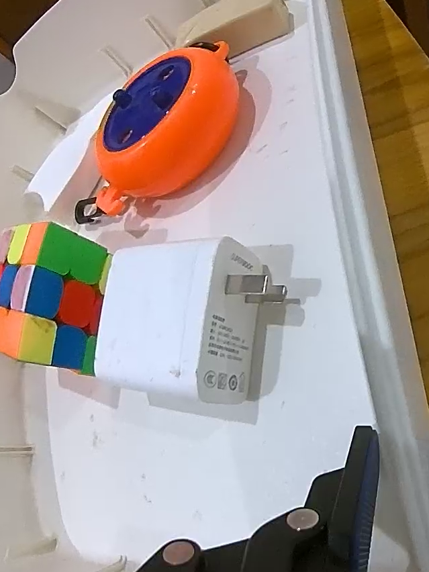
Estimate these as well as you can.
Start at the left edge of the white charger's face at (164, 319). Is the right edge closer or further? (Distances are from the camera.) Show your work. Normal (right, down, forward): x=-0.57, y=-0.26, z=-0.78
Result: Closer.
